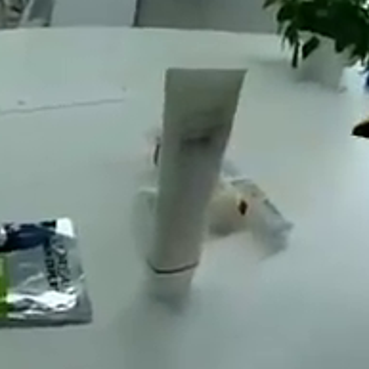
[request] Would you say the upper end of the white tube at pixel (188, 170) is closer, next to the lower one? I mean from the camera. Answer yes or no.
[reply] Yes
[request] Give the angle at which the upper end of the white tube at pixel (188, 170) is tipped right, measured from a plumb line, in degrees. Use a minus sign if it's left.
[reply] -2
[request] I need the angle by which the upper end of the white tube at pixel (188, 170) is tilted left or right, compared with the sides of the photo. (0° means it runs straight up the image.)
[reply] 10 degrees right
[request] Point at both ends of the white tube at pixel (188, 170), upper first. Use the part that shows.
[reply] (206, 64) and (170, 276)
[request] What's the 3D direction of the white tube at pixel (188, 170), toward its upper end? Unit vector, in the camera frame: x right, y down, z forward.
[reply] [0.14, -0.85, -0.50]
